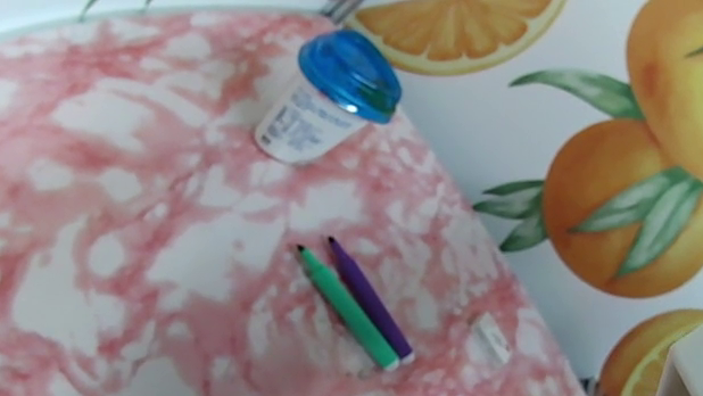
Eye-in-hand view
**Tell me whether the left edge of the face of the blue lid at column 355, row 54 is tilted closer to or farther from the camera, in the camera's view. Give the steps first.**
Normal (right, down, forward): x=0.53, y=-0.43, z=-0.73
Result: Closer to the camera.

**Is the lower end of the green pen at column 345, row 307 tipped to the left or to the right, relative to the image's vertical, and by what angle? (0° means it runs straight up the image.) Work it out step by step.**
Ends: lower column 394, row 369; upper column 298, row 245
Result: 38° to the right.

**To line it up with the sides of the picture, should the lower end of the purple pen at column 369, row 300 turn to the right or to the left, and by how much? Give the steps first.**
Ends: lower column 410, row 361; upper column 328, row 238
Result: Turn it 34° to the left.

